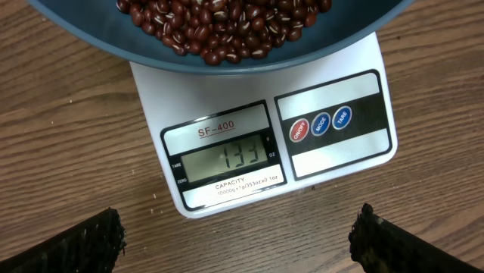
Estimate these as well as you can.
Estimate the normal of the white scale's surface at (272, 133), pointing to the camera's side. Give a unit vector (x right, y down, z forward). x=0.06, y=0.13, z=-0.99
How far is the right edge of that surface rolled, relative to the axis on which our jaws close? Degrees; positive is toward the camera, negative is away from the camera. -4
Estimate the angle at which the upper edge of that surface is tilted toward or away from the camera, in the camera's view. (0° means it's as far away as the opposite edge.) 7 degrees toward
